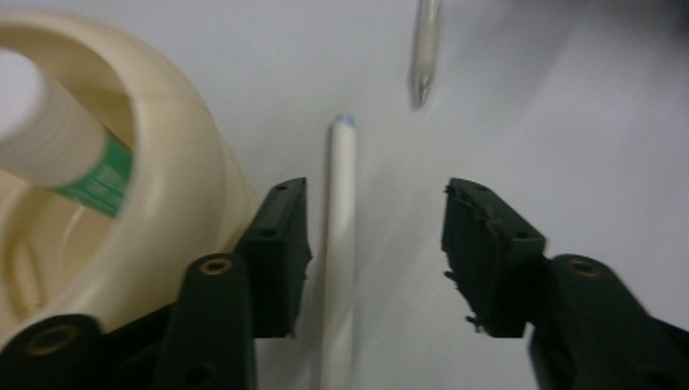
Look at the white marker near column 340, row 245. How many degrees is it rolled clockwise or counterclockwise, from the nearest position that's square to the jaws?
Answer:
clockwise by 2 degrees
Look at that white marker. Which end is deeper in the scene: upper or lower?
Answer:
upper
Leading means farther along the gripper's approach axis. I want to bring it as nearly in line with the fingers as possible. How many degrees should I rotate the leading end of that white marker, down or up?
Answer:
turn it down by 57 degrees
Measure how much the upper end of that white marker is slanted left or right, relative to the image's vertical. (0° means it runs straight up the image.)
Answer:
right by 2 degrees
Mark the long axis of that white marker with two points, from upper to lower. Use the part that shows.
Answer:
column 345, row 114 and column 335, row 389
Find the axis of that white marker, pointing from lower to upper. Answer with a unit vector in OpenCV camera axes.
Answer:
(0.03, -0.96, 0.27)
